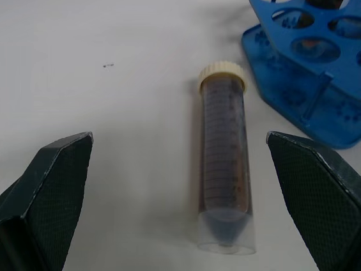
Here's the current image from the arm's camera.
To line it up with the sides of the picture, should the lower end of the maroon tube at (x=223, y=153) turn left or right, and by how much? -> turn it left by 2 degrees
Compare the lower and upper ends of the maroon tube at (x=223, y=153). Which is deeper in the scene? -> upper
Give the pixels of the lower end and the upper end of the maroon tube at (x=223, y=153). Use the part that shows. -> (x=227, y=254) and (x=219, y=61)
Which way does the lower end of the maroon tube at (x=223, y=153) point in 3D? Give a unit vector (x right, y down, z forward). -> x=-0.06, y=0.86, z=-0.51
